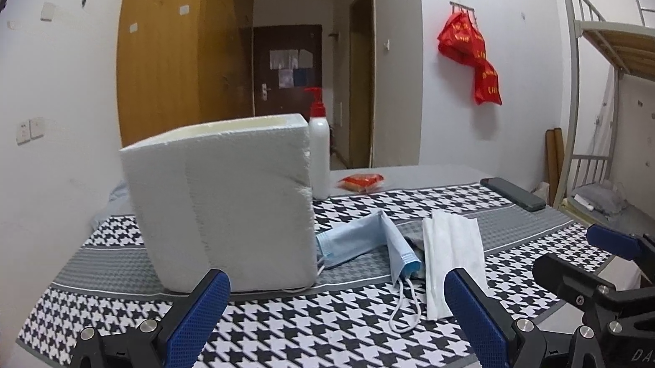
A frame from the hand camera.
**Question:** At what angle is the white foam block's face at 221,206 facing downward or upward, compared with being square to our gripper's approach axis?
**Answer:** Downward by 7 deg.

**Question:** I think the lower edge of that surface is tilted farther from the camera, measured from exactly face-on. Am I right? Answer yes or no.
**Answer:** Yes.

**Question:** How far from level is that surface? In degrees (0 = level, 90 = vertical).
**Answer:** 90 deg.

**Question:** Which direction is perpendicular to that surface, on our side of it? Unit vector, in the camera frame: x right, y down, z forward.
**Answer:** x=0.16, y=0.33, z=-0.93

